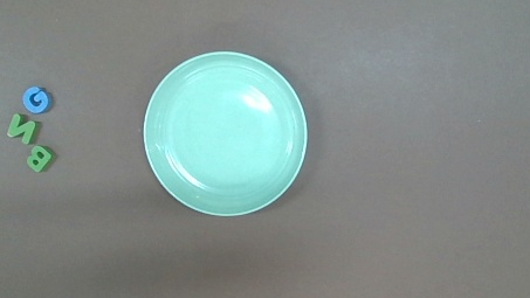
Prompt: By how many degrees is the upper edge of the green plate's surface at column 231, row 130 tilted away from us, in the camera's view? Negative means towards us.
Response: -1

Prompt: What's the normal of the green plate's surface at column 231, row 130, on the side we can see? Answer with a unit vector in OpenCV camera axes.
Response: [-0.06, 0.05, -1.00]

